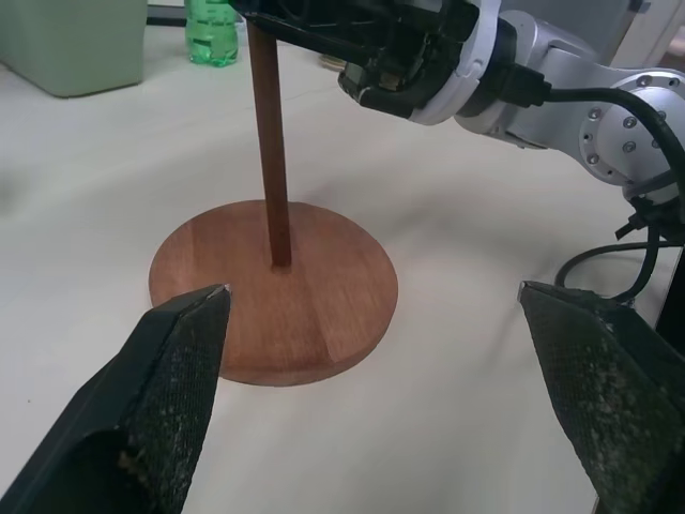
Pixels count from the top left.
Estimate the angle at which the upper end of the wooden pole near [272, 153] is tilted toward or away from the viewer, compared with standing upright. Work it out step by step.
Ends: upper [260, 22]; lower [283, 268]
Axis, lower to upper (right, down, forward): [0.03, -0.73, -0.69]
Up: [0.14, -0.74, -0.66]
Result: 1 degree toward the viewer
